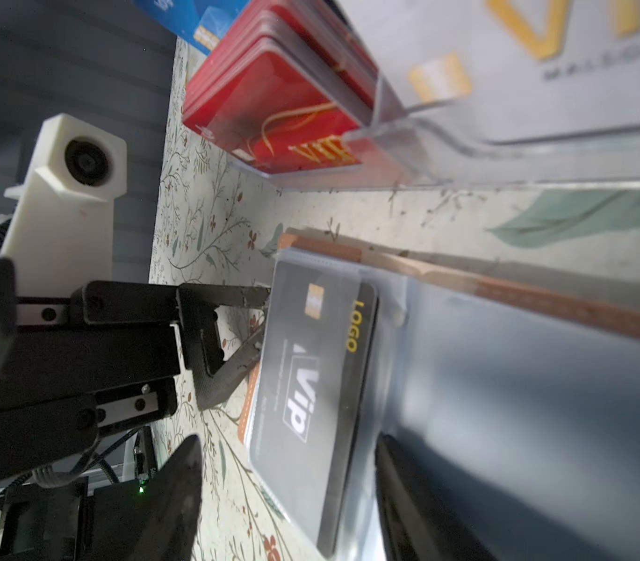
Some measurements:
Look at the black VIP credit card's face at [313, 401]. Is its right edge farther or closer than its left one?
Closer

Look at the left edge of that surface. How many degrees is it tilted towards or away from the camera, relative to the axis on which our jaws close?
55 deg away from the camera

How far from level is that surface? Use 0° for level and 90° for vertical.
4 deg

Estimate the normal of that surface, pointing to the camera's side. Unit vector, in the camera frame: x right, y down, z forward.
(-0.76, -0.07, -0.65)

